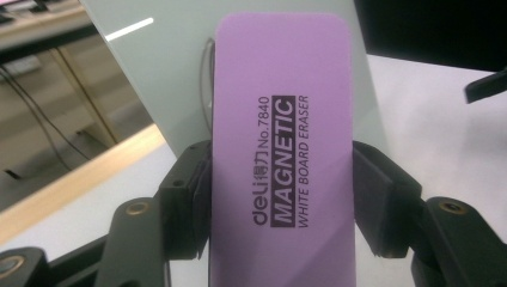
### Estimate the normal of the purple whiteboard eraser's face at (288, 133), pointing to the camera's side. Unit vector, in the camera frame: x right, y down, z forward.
x=0.02, y=-0.02, z=-1.00

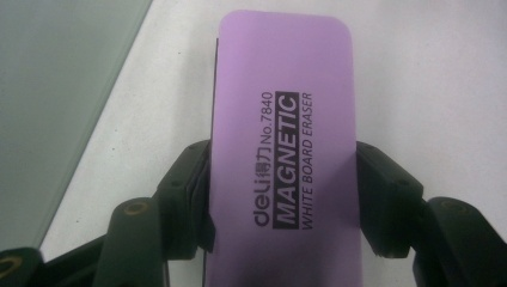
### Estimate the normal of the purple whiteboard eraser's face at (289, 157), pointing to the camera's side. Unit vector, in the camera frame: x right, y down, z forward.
x=0.09, y=-0.16, z=-0.98

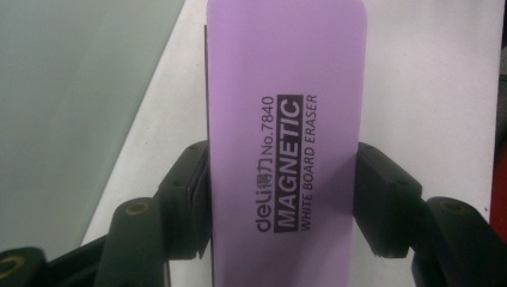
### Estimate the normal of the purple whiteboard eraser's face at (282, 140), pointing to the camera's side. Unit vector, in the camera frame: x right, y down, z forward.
x=0.14, y=0.11, z=-0.98

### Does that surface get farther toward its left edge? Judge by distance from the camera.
nope

